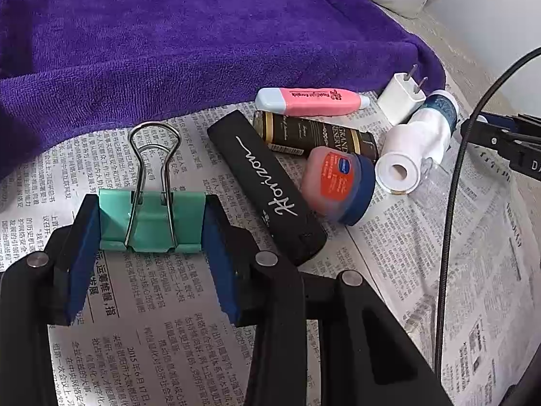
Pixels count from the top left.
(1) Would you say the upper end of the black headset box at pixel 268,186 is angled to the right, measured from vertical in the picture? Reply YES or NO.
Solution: NO
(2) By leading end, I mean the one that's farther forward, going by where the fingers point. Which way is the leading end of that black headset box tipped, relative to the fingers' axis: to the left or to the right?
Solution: Left.
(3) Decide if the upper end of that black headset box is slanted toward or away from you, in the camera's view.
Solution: Away.
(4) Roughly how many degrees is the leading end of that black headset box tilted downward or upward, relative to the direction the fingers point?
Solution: Up by 35 deg.
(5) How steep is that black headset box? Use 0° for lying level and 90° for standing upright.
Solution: 2 deg.
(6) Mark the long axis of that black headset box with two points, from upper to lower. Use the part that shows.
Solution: 221,117 and 312,257
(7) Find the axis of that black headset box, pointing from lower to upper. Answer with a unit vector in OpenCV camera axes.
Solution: [-0.53, -0.82, 0.20]
